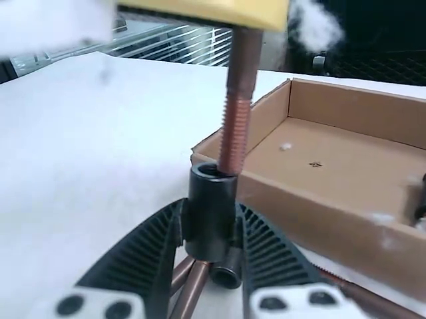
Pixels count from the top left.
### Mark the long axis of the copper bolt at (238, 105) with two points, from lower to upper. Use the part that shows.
(230, 175) and (247, 27)

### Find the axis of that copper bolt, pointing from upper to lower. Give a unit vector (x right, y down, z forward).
[-0.08, 0.93, 0.35]

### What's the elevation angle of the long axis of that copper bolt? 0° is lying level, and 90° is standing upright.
72 degrees

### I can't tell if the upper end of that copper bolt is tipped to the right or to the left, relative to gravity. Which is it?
To the right

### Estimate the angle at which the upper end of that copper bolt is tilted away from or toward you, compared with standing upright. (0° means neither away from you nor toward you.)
15 degrees away from me

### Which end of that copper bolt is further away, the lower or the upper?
The lower end

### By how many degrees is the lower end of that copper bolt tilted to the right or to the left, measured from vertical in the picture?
6 degrees to the left

